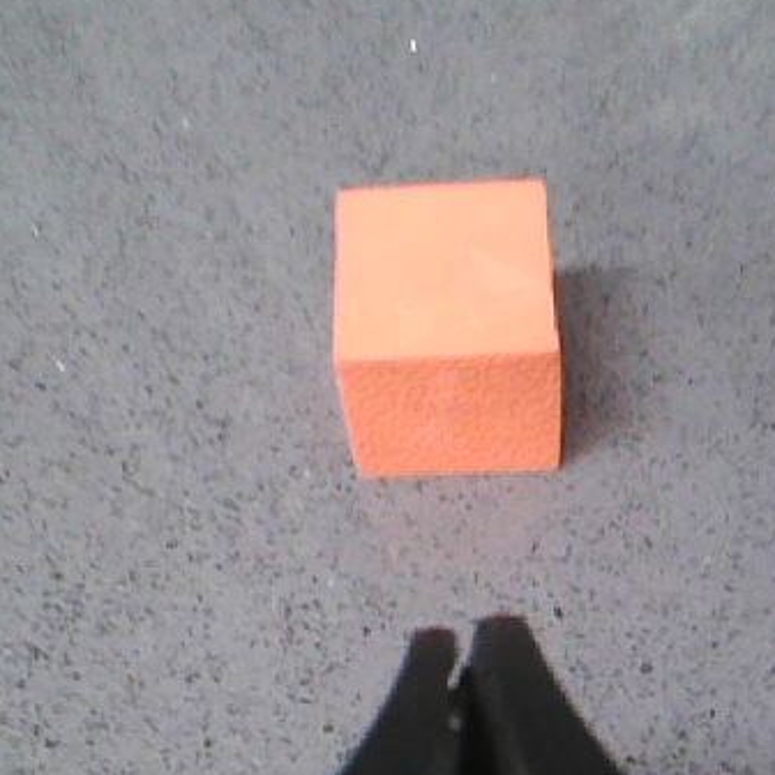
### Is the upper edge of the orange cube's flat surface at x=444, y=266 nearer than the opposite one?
no

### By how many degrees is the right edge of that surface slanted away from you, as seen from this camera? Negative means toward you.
-4

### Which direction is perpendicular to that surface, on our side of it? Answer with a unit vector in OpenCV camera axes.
[-0.10, -0.59, -0.80]

